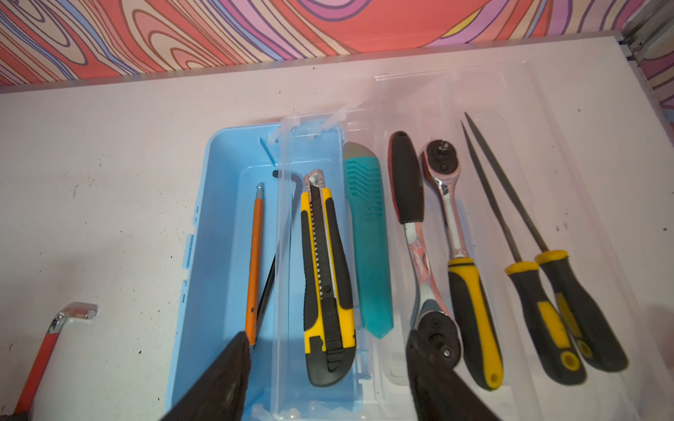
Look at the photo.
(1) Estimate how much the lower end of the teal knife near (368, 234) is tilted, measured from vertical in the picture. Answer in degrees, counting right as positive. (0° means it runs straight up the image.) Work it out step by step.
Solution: Ends: lower (378, 338); upper (359, 140)
Result: 5
